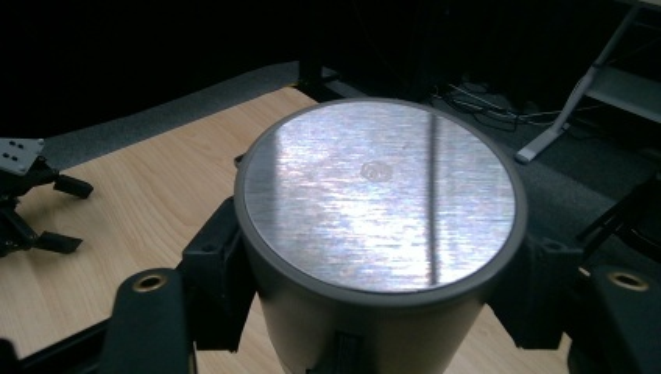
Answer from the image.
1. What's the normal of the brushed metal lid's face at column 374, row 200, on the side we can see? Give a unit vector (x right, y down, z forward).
[0.02, -0.68, -0.74]
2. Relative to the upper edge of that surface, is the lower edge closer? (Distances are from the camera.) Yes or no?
Yes
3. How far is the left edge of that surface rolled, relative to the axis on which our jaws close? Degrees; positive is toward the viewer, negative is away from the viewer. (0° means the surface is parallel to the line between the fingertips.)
1
